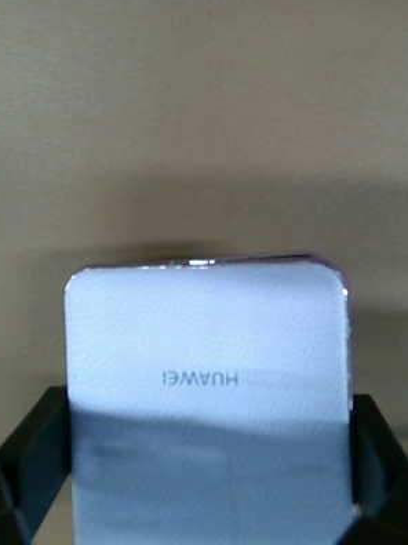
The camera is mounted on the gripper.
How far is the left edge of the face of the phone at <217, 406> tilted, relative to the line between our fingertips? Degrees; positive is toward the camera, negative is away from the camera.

-6

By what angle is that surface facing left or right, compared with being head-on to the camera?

Left by 9 degrees.

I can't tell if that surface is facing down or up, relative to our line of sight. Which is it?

Down.

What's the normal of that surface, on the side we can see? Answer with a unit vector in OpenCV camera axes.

(-0.18, 0.07, -0.98)

